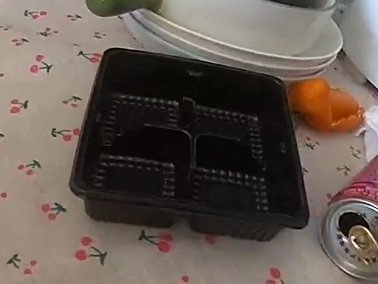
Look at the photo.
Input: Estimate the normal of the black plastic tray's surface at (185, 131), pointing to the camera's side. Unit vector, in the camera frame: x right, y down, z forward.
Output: (0.26, -0.74, -0.62)
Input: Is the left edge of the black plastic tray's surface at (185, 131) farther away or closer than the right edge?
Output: closer
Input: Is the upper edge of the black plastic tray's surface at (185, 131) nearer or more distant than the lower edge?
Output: more distant
